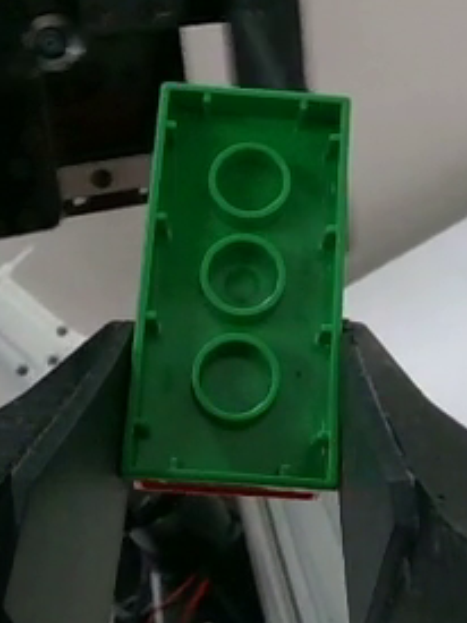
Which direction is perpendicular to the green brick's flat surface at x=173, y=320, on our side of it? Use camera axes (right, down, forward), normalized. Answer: [0.03, -0.24, -0.97]
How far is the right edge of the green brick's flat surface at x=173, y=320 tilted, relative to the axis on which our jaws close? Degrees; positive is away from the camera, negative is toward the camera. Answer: 4
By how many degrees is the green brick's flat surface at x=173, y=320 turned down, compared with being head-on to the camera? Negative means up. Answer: -14
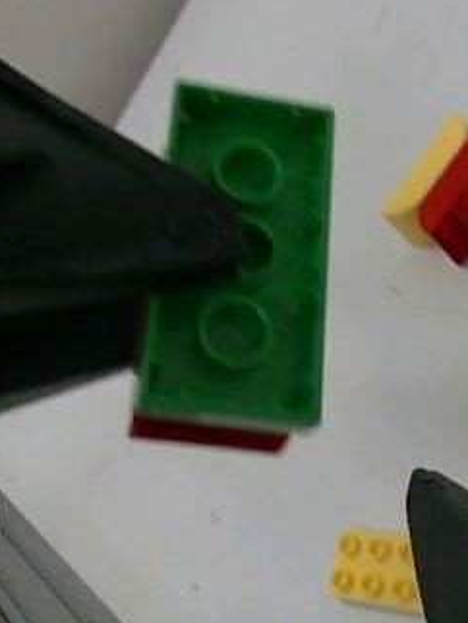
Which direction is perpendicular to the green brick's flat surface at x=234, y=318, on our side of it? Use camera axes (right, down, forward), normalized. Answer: [0.11, -0.31, -0.94]
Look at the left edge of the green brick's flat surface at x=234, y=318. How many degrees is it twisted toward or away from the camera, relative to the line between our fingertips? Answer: 7 degrees toward
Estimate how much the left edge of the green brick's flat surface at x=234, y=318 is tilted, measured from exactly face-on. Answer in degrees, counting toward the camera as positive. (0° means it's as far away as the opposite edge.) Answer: 7
